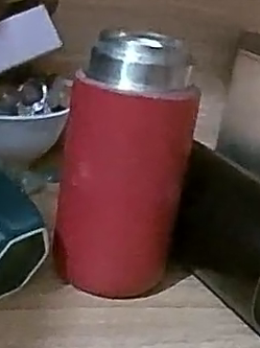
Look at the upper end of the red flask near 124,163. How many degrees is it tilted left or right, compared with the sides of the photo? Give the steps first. Ends: upper 153,33; lower 95,294
Result: 13 degrees right
